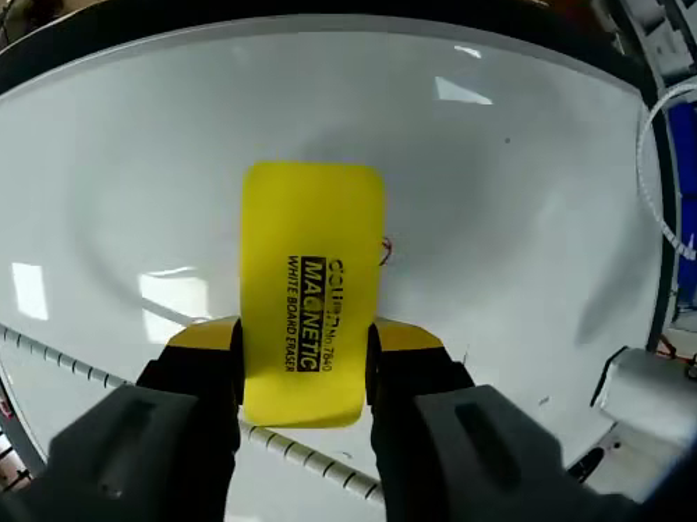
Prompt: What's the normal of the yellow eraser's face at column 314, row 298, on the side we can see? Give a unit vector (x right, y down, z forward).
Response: (0.20, 0.13, -0.97)

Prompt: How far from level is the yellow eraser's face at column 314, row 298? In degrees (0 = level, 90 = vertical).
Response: 2°.

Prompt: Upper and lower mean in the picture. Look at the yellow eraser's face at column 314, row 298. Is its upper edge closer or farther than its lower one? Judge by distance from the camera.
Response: Closer.

